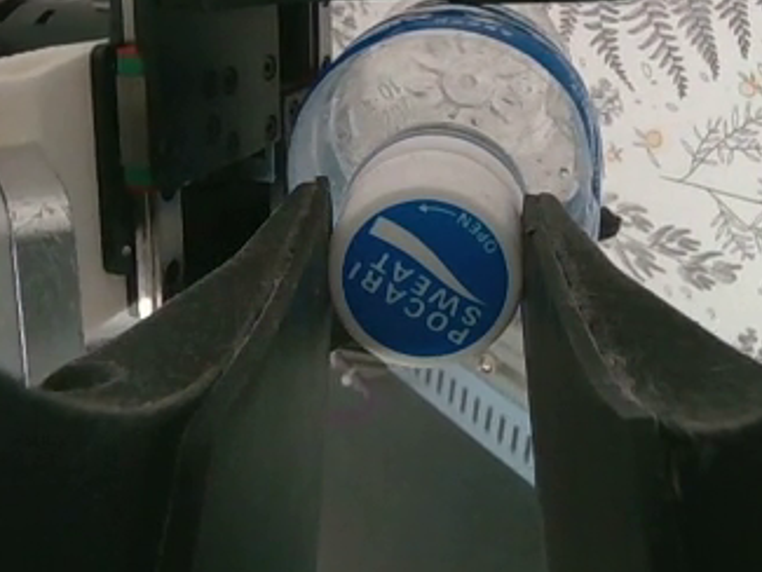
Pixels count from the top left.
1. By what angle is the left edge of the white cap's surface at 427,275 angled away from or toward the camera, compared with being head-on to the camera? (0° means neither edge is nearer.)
4° away from the camera
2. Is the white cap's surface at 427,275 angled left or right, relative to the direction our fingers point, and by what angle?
3° left
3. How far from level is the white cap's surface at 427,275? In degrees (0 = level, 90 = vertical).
46°
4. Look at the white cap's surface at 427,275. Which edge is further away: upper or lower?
the lower edge
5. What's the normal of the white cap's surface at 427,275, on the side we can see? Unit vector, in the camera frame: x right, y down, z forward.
[-0.11, 0.41, -0.91]
